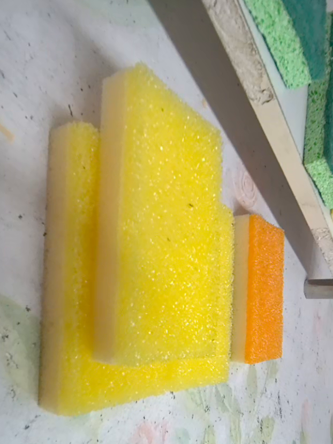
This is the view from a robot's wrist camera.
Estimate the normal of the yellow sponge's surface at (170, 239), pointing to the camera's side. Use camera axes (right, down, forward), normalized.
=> x=0.77, y=-0.13, z=-0.62
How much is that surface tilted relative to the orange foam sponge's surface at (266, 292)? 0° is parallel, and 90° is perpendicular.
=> 1°
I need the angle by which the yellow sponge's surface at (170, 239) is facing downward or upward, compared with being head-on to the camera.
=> 9° up
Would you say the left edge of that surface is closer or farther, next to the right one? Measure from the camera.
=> Closer
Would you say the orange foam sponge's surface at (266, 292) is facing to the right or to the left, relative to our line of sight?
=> Right
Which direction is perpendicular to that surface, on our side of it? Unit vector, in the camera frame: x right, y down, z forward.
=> x=0.77, y=-0.11, z=-0.63
